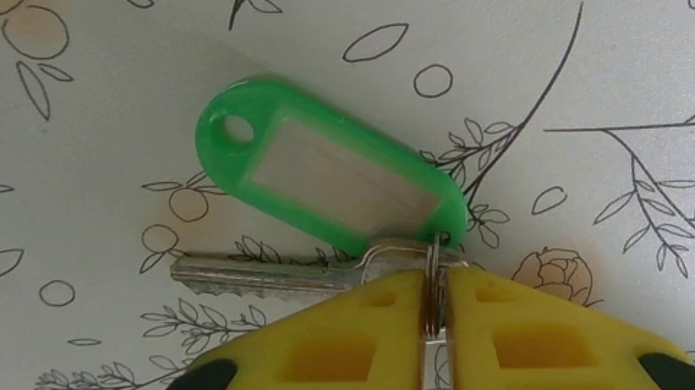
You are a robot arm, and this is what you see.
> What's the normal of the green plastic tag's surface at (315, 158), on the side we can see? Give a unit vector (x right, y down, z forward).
x=-0.13, y=0.51, z=-0.85
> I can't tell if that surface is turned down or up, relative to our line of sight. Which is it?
down
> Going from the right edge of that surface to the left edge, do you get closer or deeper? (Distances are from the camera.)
deeper
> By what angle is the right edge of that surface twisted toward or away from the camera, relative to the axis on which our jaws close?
0 deg
